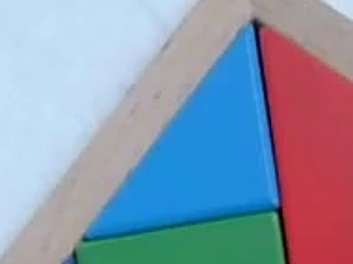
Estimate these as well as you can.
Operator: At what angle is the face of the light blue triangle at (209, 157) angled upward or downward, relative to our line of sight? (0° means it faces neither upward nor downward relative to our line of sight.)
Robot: 24° up.
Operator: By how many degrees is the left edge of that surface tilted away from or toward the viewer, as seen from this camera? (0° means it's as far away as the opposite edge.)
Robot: 12° away.
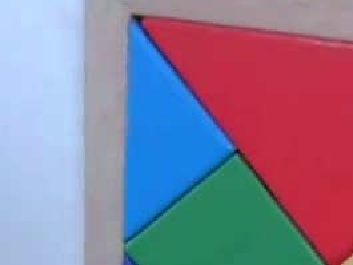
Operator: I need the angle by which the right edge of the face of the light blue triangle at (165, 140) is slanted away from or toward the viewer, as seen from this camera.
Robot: 23° toward.
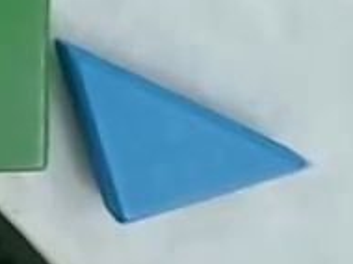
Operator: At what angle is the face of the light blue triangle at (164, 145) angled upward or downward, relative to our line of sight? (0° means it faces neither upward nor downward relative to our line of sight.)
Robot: 20° down.
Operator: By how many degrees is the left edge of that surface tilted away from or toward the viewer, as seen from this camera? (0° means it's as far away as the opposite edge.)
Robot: 25° toward.
